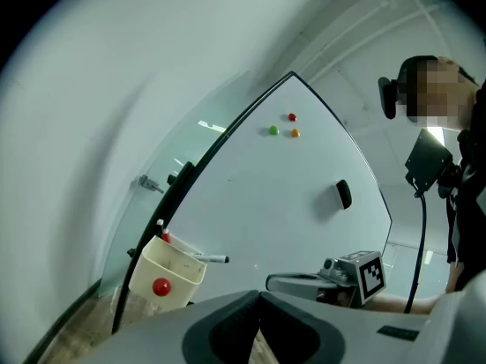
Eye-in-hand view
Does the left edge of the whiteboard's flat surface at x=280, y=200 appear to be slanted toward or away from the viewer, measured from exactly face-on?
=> toward the viewer
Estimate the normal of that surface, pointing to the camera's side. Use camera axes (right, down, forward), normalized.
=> [0.25, -0.20, -0.95]
